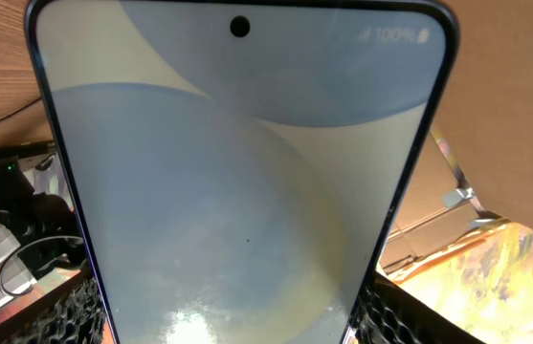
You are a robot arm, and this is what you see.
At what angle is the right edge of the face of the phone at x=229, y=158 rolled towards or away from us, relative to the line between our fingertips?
Towards us by 2°
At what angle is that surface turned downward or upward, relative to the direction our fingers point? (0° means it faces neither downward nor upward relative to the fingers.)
Downward by 2°
